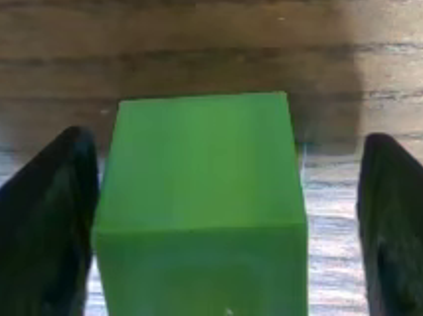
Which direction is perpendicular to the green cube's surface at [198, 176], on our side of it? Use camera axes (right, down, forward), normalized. [-0.04, -0.70, -0.72]
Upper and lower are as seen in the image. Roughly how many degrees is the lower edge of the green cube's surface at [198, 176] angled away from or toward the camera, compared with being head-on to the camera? toward by 43°
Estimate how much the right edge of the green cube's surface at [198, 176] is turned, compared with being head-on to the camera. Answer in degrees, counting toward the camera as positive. 4
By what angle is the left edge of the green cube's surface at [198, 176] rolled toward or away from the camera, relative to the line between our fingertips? away by 3°
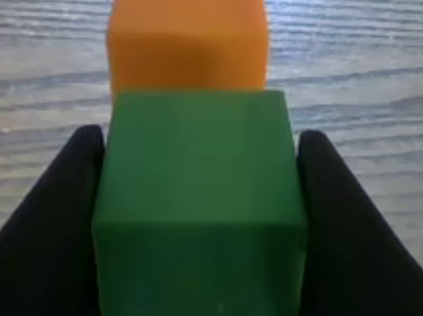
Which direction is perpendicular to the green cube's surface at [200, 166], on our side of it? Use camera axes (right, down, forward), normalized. [0.02, -0.61, -0.79]
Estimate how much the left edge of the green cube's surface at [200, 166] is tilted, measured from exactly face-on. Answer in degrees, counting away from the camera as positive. 0
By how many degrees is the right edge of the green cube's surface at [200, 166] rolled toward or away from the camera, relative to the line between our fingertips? toward by 1°
